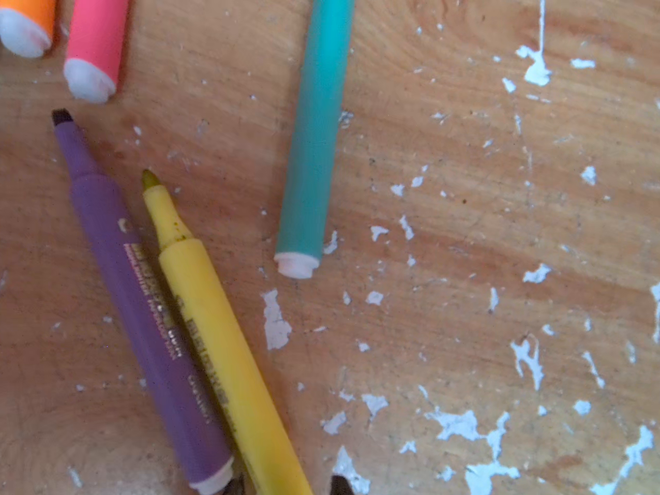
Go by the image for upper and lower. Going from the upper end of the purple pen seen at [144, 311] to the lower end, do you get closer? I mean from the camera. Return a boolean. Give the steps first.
Ends: lower [221, 489]; upper [58, 109]
Axis, upper to lower (right, down, forward): [0.43, 0.90, -0.07]
Result: True
